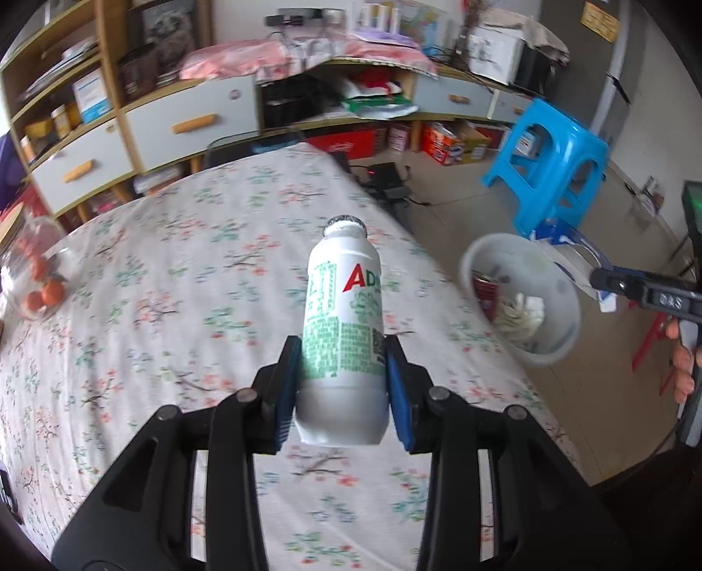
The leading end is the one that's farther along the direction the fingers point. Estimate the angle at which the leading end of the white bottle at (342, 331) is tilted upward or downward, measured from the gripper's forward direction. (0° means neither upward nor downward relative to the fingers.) upward by 40 deg
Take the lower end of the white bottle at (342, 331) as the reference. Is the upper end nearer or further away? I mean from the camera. further away
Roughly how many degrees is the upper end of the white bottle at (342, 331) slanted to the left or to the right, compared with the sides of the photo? to the right by 1 deg
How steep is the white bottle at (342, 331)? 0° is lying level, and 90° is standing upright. 2 deg
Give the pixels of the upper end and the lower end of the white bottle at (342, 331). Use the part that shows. (344, 215) and (341, 446)
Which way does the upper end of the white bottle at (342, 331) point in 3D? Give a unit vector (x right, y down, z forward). (-0.01, -0.84, 0.54)
